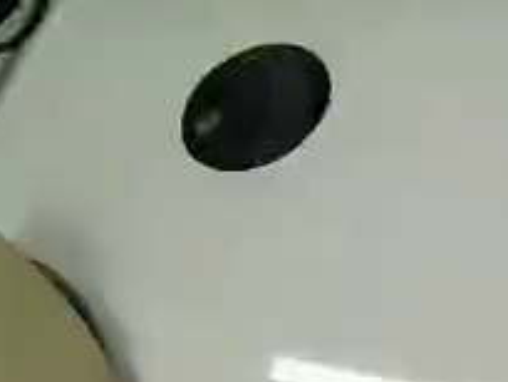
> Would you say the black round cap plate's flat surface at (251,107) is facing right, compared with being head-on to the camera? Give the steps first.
Normal (right, down, forward): (-0.57, -0.59, -0.57)
Result: no
